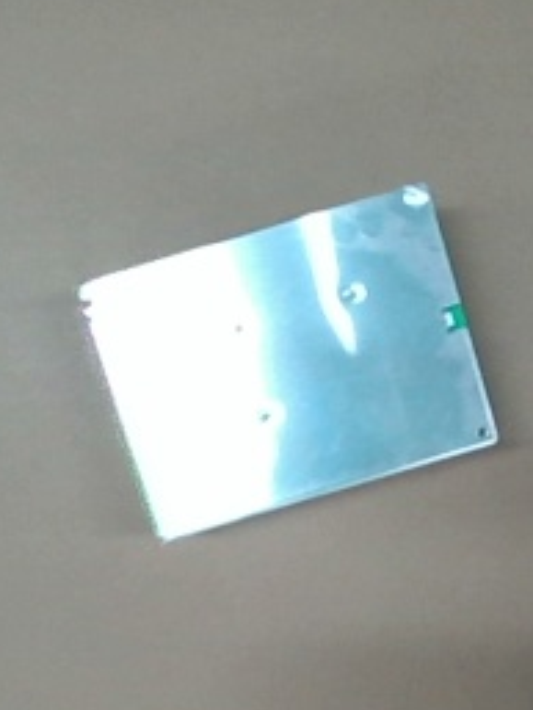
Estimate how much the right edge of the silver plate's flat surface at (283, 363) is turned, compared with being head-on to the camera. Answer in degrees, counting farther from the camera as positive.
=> -3
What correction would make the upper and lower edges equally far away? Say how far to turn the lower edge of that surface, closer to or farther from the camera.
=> Turn it farther from the camera by 1°
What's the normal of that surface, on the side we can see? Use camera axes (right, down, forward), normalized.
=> (-0.06, -0.03, -1.00)
